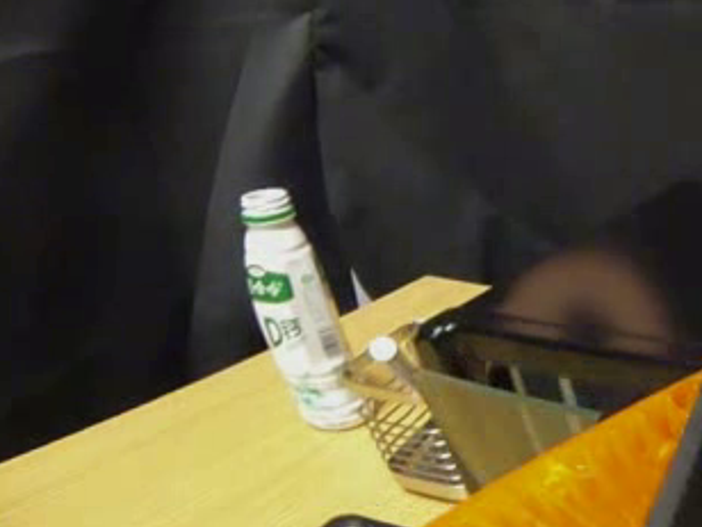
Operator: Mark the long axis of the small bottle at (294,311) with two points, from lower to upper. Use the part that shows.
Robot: (339,429) and (262,190)
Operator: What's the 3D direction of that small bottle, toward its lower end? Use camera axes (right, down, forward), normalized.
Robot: [0.19, 0.94, 0.27]
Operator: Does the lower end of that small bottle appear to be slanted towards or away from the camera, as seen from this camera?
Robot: away
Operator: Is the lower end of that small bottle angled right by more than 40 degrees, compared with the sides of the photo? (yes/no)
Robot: no
